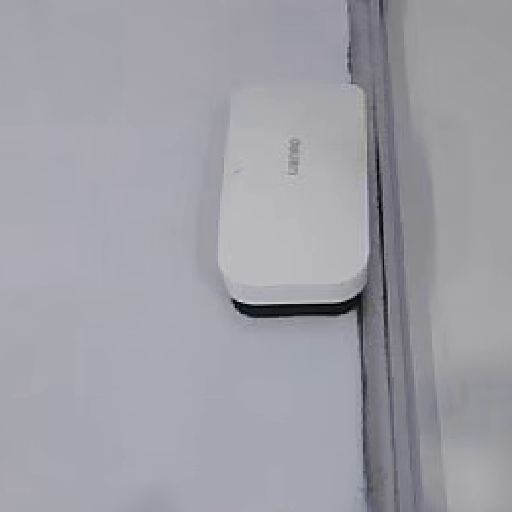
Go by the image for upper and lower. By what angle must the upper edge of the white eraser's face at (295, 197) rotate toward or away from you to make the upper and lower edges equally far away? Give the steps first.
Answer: Normal (right, down, forward): x=-0.10, y=-0.68, z=-0.73
Result: Turn it toward me by 46 deg
